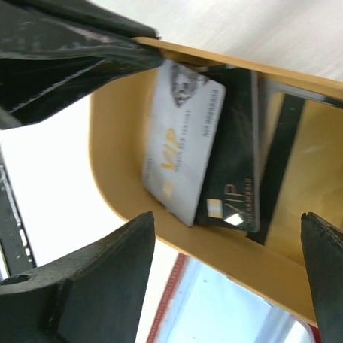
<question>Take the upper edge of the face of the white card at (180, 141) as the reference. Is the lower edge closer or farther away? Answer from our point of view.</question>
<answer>farther away</answer>
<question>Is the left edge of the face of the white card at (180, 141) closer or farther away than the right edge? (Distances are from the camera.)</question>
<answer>farther away</answer>
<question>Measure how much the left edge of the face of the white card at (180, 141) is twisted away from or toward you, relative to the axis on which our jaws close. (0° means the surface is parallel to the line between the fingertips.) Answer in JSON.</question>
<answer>{"direction": "away", "degrees": 37}</answer>
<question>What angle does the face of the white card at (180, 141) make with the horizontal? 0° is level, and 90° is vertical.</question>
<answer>14°</answer>
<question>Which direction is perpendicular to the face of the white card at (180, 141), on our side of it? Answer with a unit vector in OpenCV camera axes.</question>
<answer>(-0.72, 0.19, -0.66)</answer>
